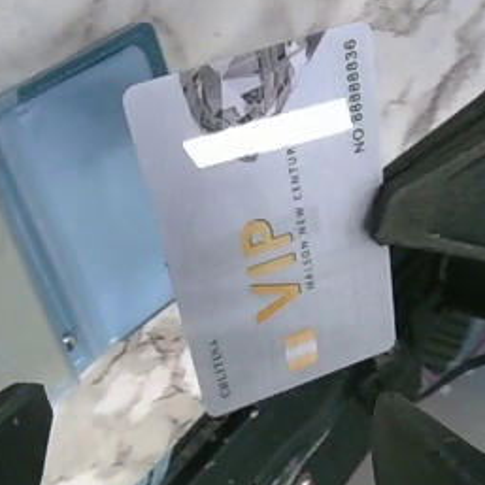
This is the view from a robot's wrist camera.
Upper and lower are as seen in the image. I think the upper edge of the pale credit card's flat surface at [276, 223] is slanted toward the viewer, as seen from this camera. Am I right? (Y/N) Y
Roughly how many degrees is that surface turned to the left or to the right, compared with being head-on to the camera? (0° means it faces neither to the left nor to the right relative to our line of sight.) Right by 21°
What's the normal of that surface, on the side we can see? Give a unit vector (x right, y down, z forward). x=0.30, y=0.40, z=-0.87
